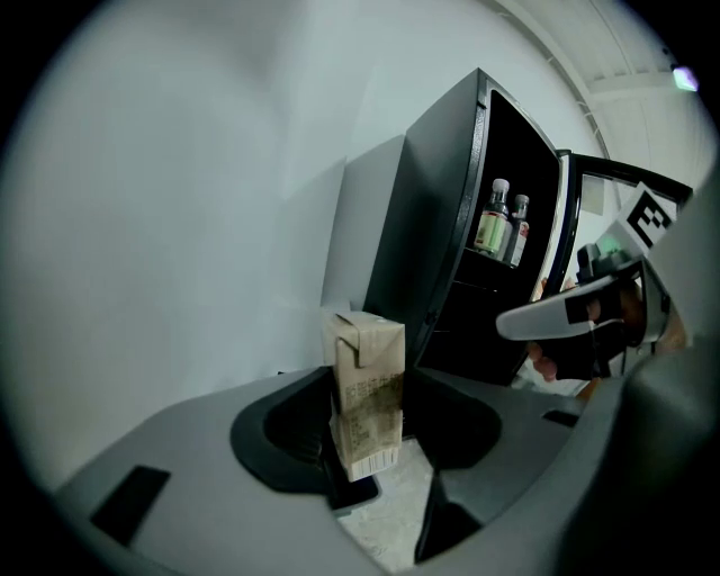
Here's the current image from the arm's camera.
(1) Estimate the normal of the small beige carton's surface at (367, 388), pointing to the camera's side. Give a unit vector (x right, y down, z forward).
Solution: (0.28, -0.03, -0.96)
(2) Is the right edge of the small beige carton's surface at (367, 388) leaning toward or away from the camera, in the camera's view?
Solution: Away
